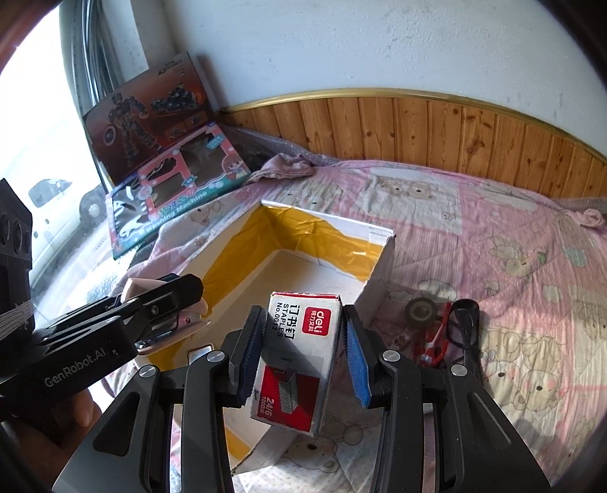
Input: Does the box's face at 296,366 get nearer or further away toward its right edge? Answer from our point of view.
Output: nearer
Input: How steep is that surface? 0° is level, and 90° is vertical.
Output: 19°
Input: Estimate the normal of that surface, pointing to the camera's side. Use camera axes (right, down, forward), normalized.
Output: (-0.25, -0.44, -0.86)
